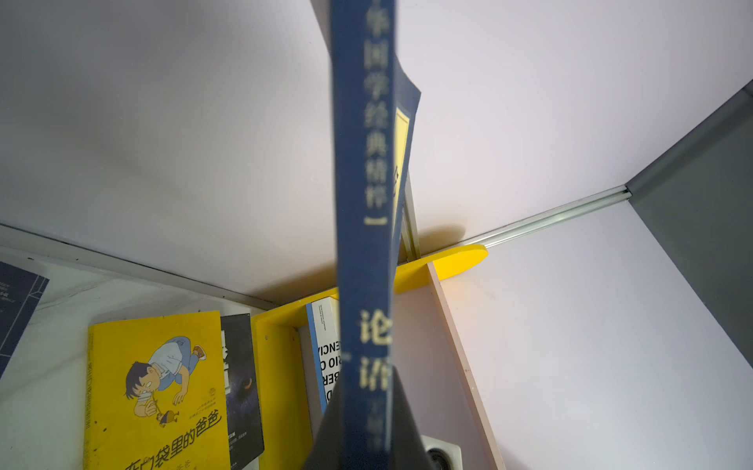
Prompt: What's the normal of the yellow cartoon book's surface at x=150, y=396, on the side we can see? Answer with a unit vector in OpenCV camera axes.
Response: [0.86, -0.36, -0.37]

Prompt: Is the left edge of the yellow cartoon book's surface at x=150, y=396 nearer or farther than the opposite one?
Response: Nearer.

